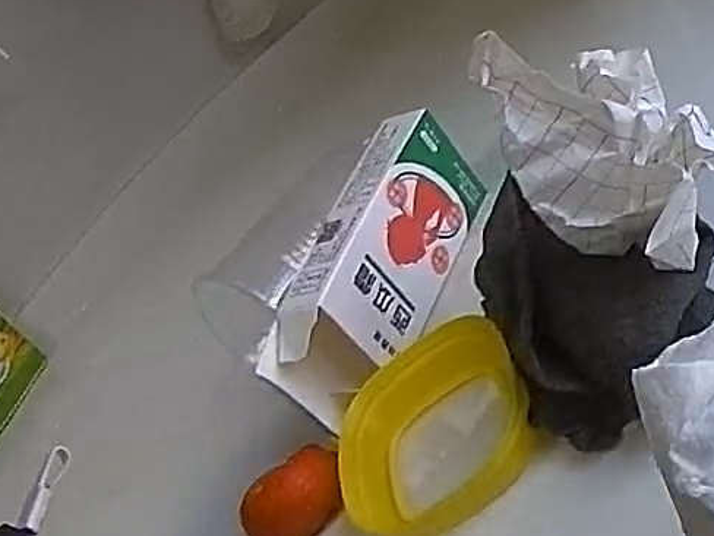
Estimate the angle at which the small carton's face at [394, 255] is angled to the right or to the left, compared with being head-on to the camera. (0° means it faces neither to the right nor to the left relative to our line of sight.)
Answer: to the right by 45°
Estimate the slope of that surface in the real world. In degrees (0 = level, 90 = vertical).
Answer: 88°
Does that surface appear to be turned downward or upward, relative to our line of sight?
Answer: upward
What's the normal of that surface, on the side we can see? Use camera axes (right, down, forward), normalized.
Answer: [0.67, -0.11, -0.73]
